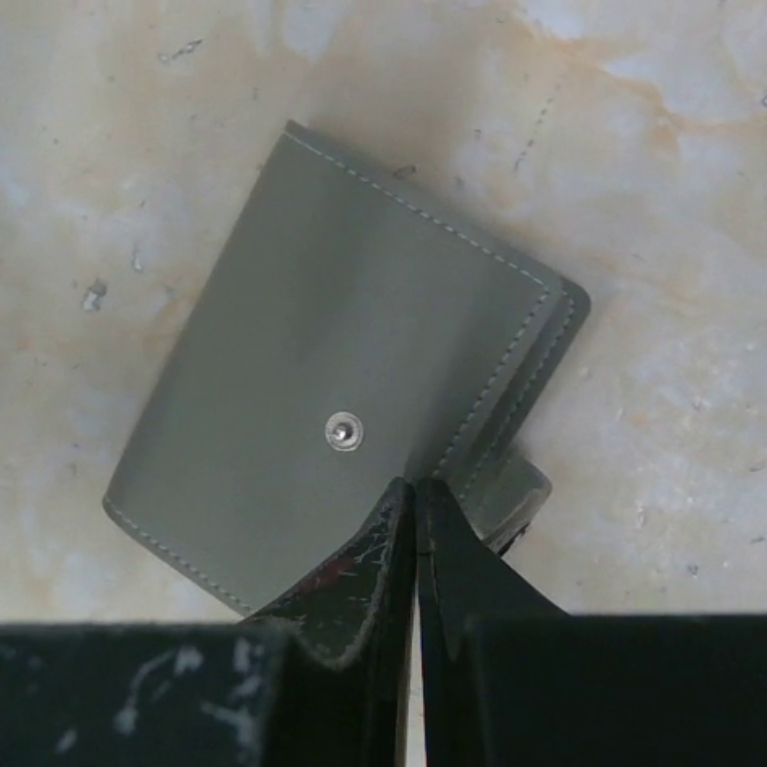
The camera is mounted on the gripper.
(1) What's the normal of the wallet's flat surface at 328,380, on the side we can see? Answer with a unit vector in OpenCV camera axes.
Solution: x=-0.31, y=0.03, z=-0.95
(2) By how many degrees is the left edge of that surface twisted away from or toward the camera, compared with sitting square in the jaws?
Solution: Away by 15 deg
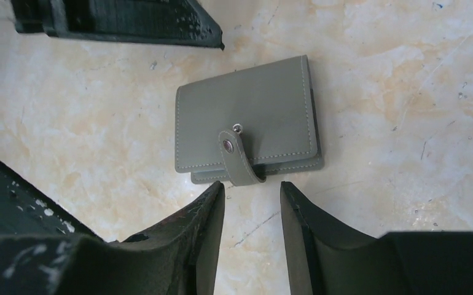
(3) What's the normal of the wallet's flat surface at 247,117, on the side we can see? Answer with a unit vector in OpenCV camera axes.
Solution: x=-0.38, y=-0.13, z=-0.92
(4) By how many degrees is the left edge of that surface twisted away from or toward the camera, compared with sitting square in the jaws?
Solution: Away by 18 deg
